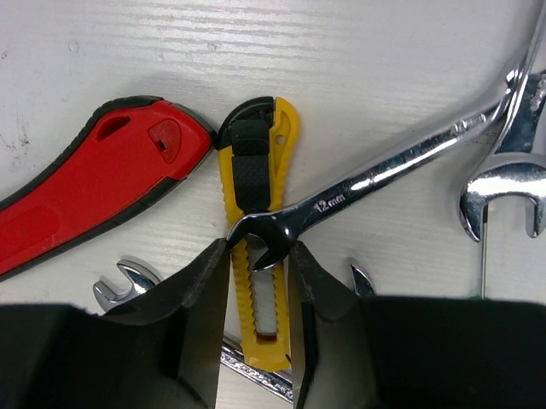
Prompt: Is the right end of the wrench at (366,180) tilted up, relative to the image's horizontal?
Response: Yep.

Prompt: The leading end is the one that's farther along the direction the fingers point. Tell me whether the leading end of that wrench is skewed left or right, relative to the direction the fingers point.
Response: Right.

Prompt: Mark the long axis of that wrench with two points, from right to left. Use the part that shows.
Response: (539,82) and (234,255)

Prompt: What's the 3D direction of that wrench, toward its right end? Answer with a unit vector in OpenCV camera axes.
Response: x=0.86, y=-0.50, z=-0.11

